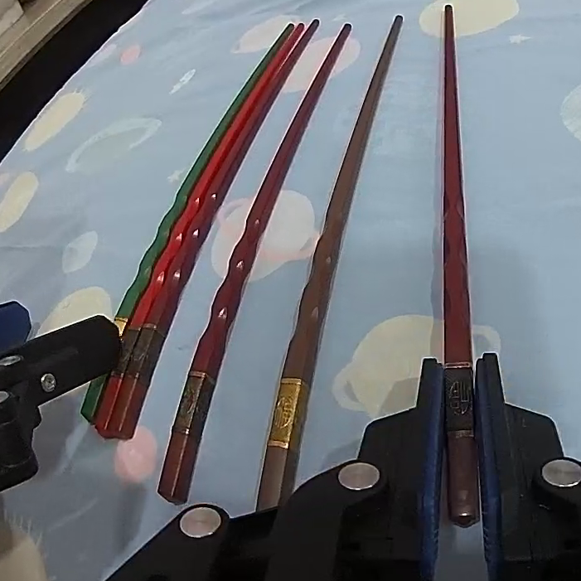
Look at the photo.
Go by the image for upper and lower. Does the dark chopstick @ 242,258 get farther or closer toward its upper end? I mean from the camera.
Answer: Farther
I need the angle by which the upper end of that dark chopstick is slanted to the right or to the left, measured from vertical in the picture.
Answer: 20 degrees right
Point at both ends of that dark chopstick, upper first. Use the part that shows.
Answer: 348,25 and 170,501
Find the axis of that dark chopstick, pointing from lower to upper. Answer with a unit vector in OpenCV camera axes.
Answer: [0.26, -0.84, 0.48]
